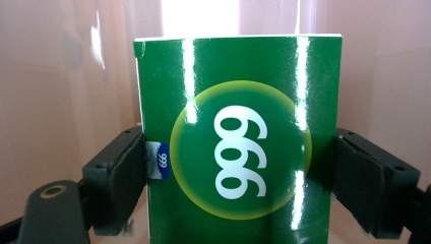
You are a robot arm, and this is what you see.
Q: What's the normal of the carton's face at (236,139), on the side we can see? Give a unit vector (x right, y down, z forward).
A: (-0.03, 0.18, -0.98)
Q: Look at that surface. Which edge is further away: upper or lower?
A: The lower edge
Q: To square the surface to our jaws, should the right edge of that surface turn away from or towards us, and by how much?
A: Turn it away from us by 2 degrees
